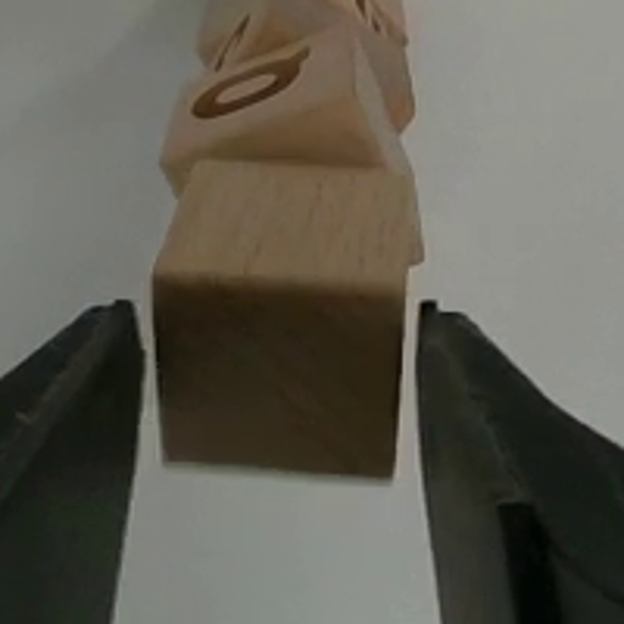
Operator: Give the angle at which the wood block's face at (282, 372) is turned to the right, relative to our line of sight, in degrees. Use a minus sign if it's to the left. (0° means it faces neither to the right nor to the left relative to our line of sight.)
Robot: -8
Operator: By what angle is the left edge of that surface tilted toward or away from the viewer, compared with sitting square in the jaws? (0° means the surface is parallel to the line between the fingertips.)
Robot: 5° away from the viewer
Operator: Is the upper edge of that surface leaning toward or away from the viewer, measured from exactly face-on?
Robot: Toward the viewer
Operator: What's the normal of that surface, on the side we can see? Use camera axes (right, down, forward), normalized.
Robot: (-0.10, 0.44, -0.89)
